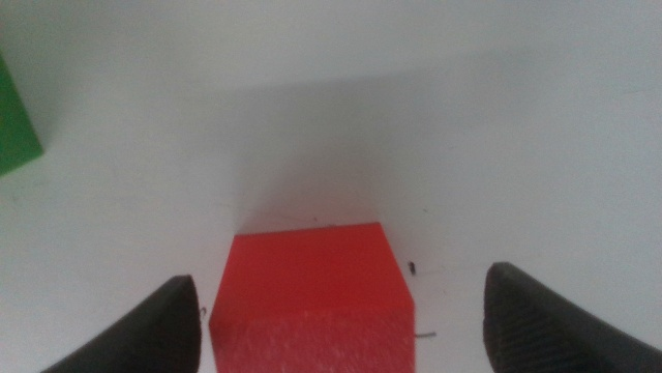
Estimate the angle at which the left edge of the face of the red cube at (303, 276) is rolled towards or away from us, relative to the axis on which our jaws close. 0 degrees
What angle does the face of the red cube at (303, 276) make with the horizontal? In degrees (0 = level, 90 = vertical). 89 degrees
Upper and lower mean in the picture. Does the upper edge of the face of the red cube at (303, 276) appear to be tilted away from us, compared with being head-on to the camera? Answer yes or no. yes
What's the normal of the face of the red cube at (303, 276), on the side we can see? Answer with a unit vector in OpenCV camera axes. [-0.05, -0.94, -0.33]
